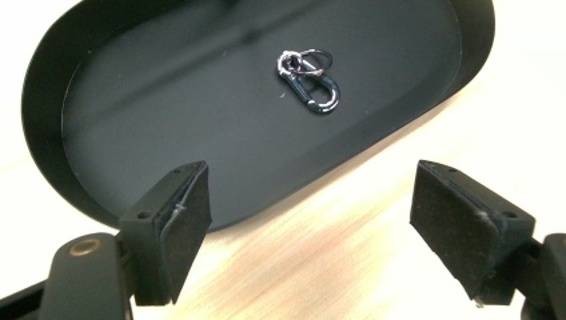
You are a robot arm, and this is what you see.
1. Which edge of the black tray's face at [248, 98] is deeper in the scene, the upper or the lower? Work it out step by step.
Normal (right, down, forward): [0.13, -0.21, -0.97]
Result: upper
